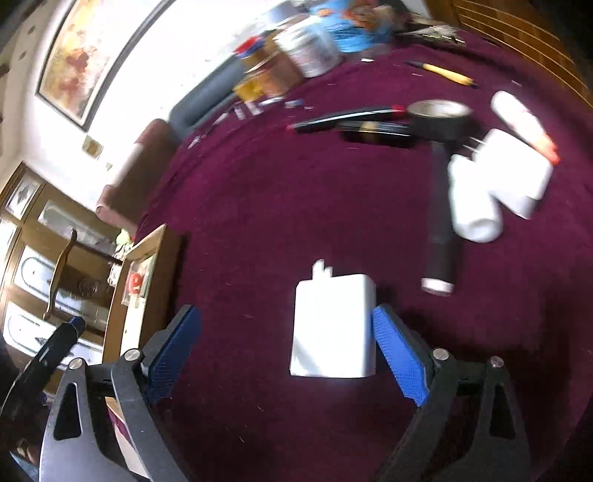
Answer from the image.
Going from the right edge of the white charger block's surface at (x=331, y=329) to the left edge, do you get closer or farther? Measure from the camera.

farther

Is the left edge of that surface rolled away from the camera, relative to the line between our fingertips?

yes

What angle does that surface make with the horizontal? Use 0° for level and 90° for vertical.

2 degrees

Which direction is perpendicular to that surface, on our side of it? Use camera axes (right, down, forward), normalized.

[-0.56, -0.41, -0.72]

